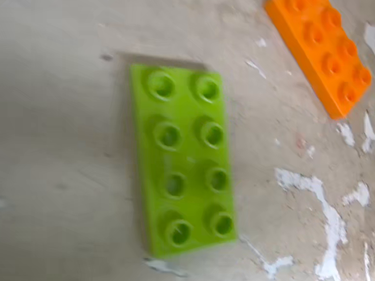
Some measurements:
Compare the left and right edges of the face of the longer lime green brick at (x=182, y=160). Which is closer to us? Left.
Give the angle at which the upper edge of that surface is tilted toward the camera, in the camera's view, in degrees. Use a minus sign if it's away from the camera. -5
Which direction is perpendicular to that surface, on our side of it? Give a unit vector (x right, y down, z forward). (0.26, -0.14, -0.96)
